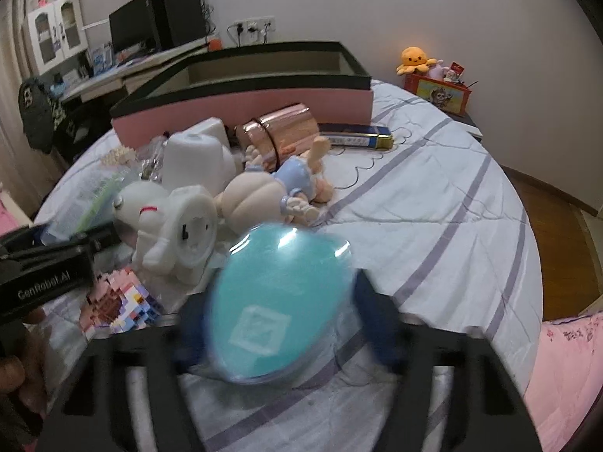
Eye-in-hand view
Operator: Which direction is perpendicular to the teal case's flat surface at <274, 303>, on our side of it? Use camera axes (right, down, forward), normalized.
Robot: (-0.03, -0.57, -0.82)
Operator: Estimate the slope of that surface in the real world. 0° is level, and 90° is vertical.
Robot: 3 deg
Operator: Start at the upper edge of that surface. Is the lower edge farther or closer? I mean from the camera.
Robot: closer
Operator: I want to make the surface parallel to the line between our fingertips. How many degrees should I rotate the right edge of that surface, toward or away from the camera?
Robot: turn it 4 deg away from the camera
